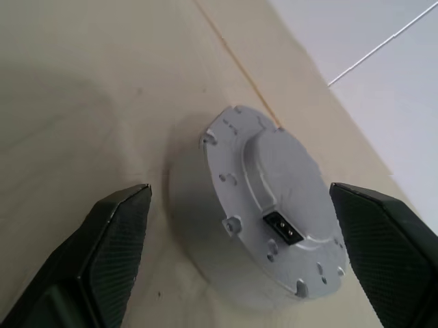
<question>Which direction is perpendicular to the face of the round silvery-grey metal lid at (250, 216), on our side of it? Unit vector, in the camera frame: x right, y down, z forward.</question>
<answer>(0.62, -0.50, -0.61)</answer>
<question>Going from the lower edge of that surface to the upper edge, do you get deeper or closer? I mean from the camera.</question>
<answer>Deeper.</answer>
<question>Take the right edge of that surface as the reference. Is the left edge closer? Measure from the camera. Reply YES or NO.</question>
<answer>YES</answer>
